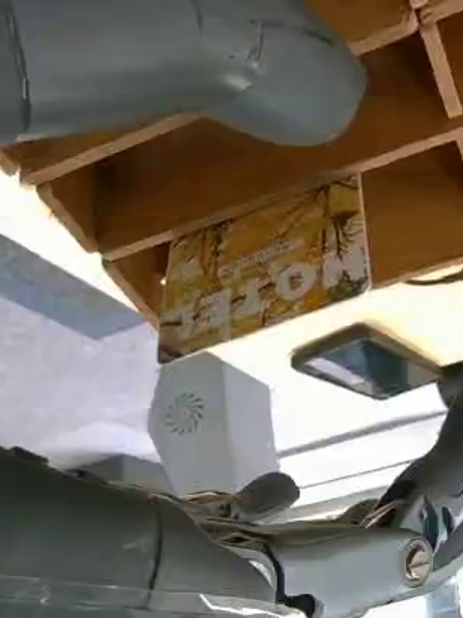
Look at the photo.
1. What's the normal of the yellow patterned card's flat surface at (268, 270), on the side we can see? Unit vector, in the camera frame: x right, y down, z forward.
(-0.56, -0.52, -0.65)
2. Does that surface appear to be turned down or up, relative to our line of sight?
up
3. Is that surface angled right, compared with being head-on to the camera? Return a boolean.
false
